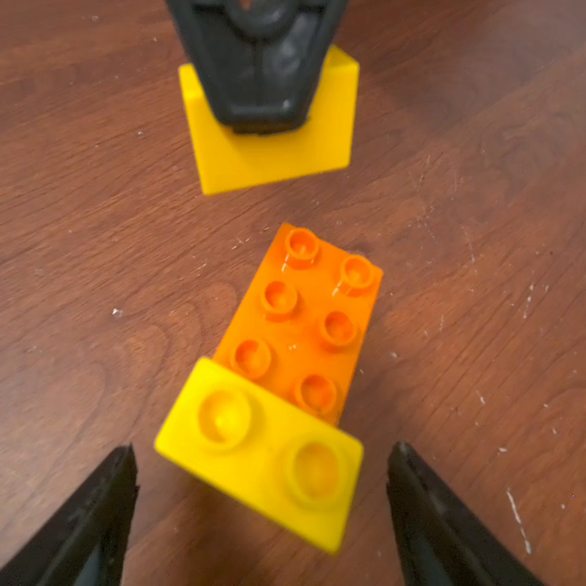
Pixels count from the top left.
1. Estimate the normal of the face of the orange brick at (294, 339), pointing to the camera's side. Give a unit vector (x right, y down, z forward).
[0.18, -0.40, -0.90]
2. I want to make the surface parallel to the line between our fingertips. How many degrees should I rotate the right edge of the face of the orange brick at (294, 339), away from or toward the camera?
turn it toward the camera by 6°
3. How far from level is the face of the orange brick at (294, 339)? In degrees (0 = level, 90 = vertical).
3°
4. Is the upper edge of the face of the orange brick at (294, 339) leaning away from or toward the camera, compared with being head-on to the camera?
away
